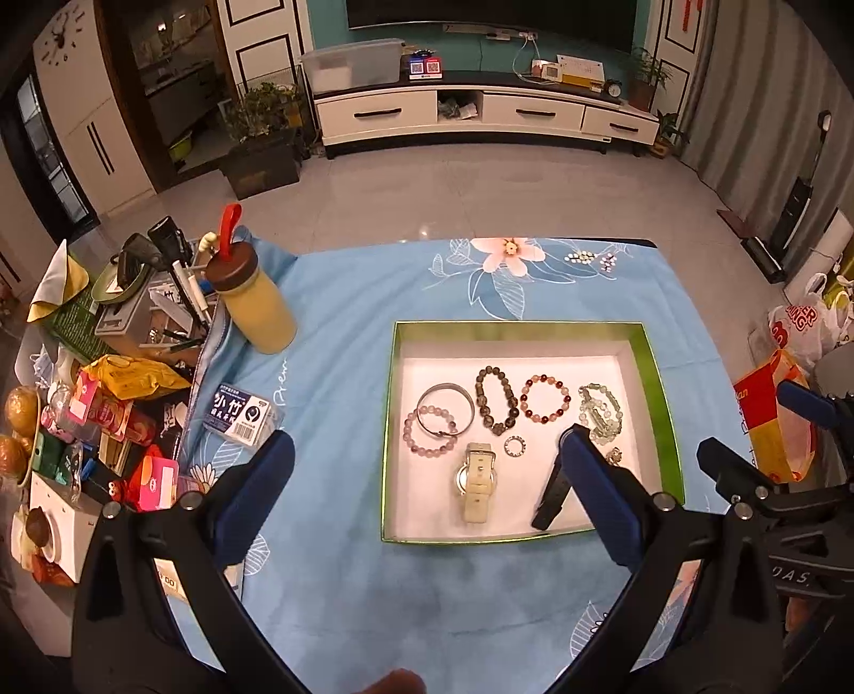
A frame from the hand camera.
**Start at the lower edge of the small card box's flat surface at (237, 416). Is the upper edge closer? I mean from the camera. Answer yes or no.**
no

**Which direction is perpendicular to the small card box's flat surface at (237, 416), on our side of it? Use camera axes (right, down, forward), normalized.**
x=-0.02, y=-0.51, z=-0.86

